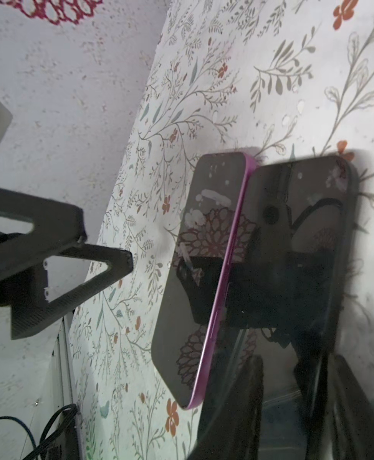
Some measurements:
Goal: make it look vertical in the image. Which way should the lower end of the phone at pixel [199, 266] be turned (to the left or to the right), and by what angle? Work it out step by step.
Ends: lower [172, 409]; upper [221, 147]
Result: turn it to the right by 11°
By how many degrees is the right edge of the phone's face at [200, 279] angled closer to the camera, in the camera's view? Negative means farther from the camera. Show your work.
Normal (right, down, forward): [-0.89, -0.18, -0.42]
Result: 61
